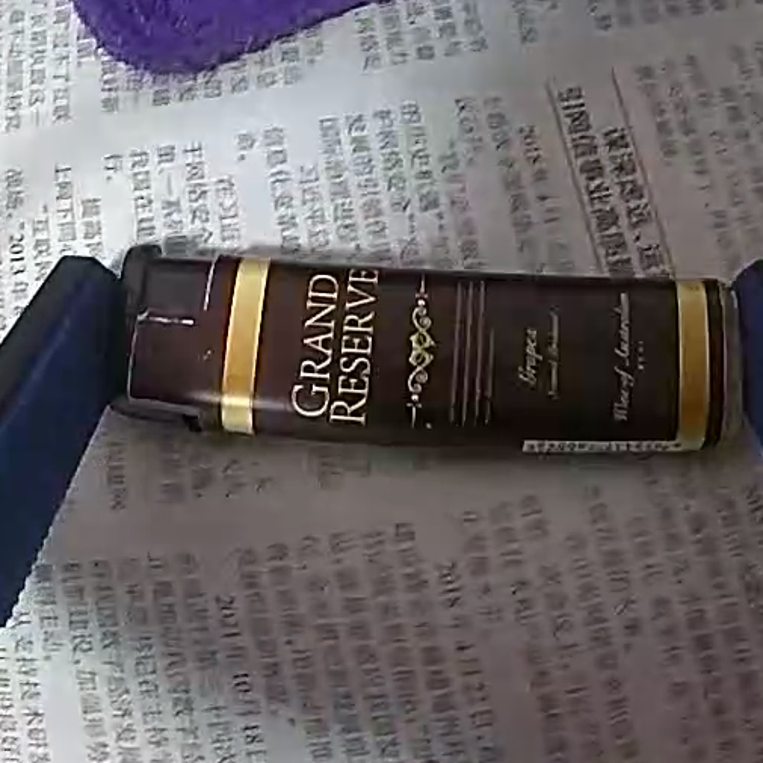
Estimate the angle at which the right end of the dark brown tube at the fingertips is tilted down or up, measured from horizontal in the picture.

4 deg down

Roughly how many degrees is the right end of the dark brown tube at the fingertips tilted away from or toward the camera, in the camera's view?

0 deg

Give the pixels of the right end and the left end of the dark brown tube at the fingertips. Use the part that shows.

column 739, row 370 and column 117, row 325

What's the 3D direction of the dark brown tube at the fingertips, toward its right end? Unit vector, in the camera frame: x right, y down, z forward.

x=1.00, y=0.08, z=-0.05

